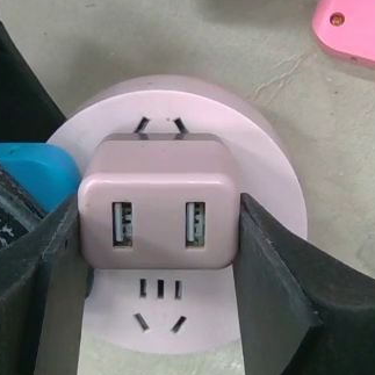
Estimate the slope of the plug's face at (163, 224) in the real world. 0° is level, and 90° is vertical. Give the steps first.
Normal (right, down, forward): [0.03, 0.38, -0.92]
Up: [-0.27, 0.02, -0.96]
Result: 27 degrees
